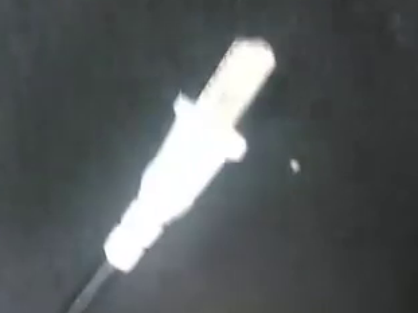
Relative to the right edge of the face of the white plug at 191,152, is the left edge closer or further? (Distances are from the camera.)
Closer.
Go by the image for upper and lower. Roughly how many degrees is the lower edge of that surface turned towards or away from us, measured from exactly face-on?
Away from us by 4 degrees.
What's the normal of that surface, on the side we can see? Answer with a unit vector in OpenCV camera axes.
[0.23, 0.08, -0.97]
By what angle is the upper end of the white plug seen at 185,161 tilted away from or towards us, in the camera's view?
Away from us by 2 degrees.
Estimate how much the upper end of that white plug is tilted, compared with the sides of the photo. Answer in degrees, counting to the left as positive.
-34
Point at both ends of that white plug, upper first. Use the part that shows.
265,41 and 114,267
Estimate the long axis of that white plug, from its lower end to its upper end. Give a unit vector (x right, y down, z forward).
[0.54, -0.84, 0.06]
